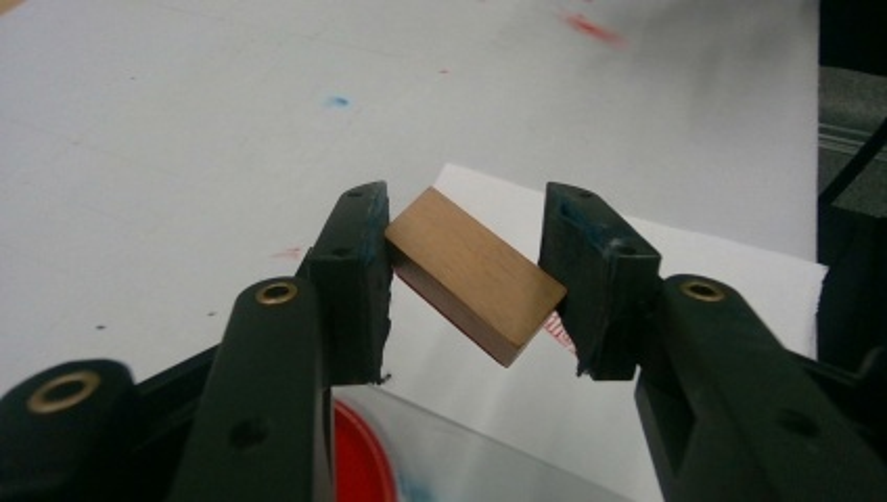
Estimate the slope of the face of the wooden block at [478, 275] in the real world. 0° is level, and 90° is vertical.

10 degrees

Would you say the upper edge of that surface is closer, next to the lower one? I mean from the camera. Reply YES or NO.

NO

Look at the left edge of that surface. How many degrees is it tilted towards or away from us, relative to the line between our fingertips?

towards by 5 degrees

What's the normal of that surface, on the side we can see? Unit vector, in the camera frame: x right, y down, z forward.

(0.08, -0.46, -0.89)

